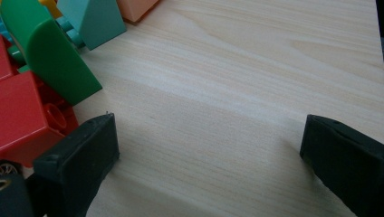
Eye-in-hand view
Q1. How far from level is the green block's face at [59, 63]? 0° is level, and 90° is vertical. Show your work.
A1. Normal (right, down, forward): x=0.65, y=0.67, z=-0.35
Up: x=0.00, y=-0.46, z=-0.89
Result: 90°

